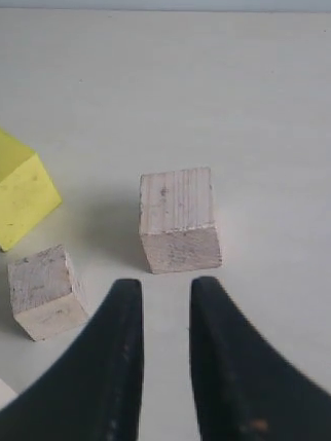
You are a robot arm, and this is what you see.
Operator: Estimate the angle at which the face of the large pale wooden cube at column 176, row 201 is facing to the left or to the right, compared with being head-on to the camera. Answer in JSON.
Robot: {"direction": "left", "degrees": 12}
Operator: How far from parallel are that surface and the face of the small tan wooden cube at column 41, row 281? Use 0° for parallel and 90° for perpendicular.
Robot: 1°.
